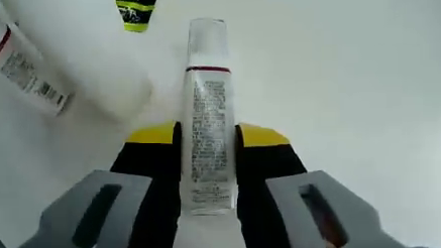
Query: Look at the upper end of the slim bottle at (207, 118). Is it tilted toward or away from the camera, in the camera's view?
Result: Away.
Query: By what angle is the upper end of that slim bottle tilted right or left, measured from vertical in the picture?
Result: Left by 1 degree.
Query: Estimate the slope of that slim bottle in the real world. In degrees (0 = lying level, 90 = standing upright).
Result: 5 degrees.
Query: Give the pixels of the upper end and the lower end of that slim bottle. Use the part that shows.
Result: (207, 18) and (209, 215)
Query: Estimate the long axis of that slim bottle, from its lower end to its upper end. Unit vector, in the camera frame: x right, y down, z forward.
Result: (-0.04, -0.95, 0.31)
